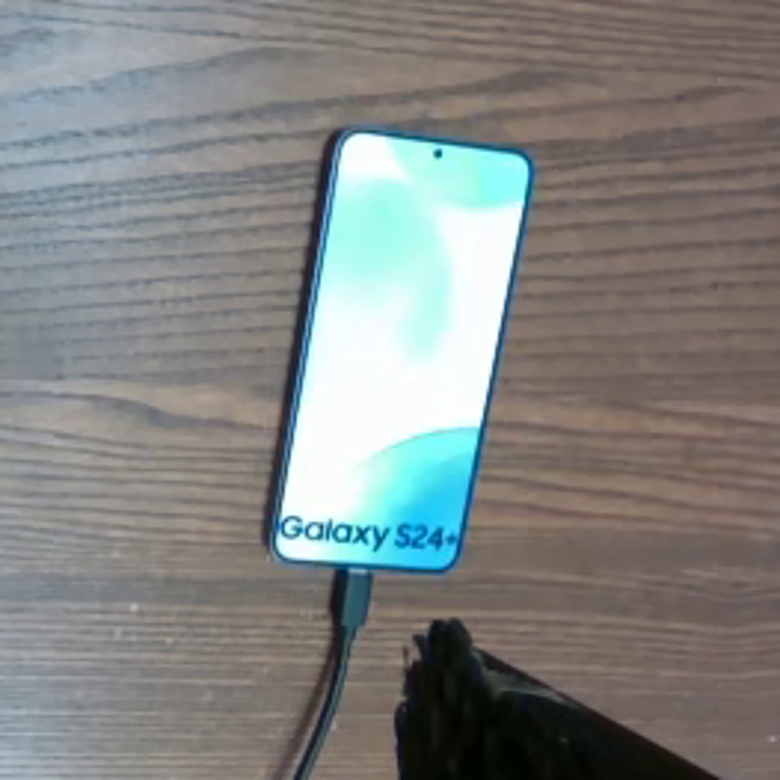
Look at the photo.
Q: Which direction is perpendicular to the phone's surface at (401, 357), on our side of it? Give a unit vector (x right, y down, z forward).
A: x=0.46, y=0.19, z=-0.87
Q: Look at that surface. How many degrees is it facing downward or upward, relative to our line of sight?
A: 10° down
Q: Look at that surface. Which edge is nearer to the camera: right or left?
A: left
